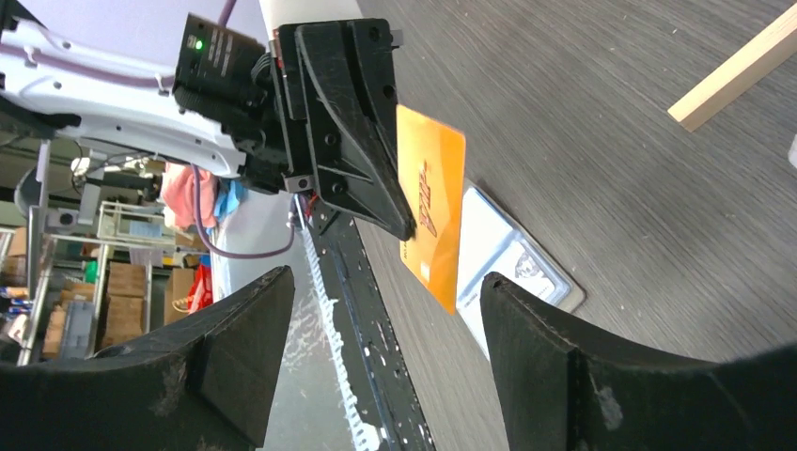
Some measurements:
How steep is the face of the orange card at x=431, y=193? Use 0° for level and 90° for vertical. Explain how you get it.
Normal (right, down, forward): x=-0.89, y=0.25, z=-0.39
Up: x=-0.76, y=-0.16, z=-0.63
Result: 29°.

